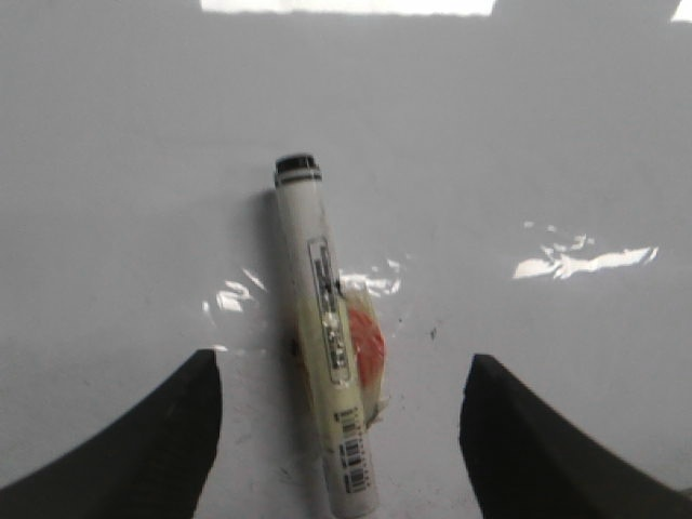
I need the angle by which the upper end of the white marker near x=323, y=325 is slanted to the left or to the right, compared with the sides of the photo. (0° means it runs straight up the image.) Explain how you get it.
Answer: Ends: upper x=293, y=155; lower x=356, y=516
Result: To the left by 10 degrees.
